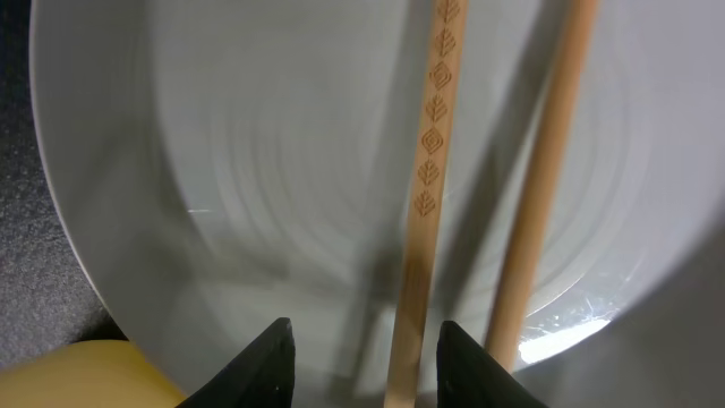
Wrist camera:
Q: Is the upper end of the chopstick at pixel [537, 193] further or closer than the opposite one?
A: closer
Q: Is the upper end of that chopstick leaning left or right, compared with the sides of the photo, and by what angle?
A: 14 deg right
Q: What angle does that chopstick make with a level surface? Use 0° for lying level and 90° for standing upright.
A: 0 deg
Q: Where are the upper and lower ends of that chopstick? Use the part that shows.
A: [584, 0] and [494, 365]
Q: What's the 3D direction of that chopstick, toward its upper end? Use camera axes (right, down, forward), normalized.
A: (0.13, -0.96, -0.24)
